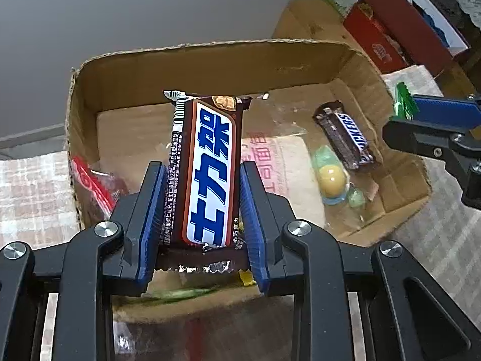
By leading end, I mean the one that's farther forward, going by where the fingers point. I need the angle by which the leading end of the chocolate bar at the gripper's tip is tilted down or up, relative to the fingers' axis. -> up by 44°
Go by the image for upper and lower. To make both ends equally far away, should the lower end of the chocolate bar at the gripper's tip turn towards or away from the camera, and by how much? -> turn it away from the camera by 15°
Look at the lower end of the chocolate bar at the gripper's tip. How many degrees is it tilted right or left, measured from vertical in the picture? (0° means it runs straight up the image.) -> left by 1°
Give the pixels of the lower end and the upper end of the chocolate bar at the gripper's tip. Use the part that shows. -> (201, 271) and (205, 92)
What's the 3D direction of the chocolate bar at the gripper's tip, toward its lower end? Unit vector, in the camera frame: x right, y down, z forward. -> x=0.03, y=0.97, z=-0.24
